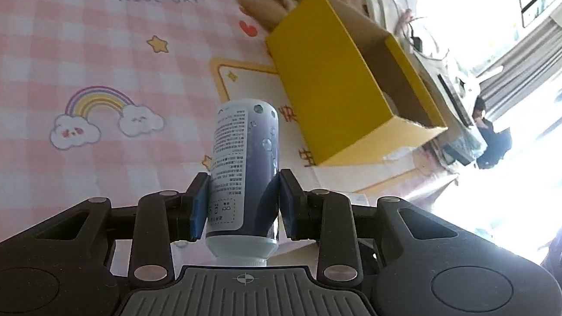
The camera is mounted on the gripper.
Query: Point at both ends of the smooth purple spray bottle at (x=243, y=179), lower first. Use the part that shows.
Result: (x=237, y=260) and (x=249, y=98)
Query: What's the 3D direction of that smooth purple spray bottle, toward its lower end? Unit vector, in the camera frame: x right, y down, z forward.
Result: (-0.02, 0.91, -0.42)
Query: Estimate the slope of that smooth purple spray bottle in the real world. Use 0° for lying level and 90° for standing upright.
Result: 9 degrees
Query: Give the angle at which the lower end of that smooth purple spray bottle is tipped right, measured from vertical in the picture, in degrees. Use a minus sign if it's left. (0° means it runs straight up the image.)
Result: -5
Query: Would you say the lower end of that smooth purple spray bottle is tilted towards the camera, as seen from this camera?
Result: yes
